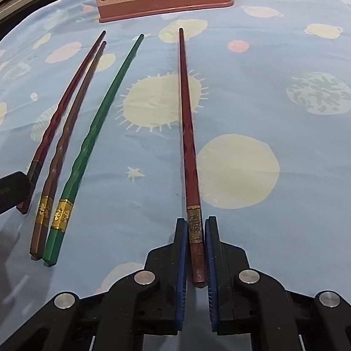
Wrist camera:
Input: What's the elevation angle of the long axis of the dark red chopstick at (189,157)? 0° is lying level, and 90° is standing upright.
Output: 1°
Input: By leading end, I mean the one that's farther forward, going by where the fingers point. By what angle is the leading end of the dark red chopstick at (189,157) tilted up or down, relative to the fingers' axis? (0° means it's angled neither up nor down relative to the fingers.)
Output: up by 38°
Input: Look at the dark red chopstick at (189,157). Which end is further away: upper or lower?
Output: the upper end
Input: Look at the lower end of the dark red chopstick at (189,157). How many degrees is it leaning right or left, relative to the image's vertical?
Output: right by 4°
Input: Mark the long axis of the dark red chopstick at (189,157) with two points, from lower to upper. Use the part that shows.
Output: (200,287) and (180,27)
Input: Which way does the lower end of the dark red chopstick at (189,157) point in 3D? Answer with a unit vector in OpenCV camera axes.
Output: [0.03, 0.82, -0.57]
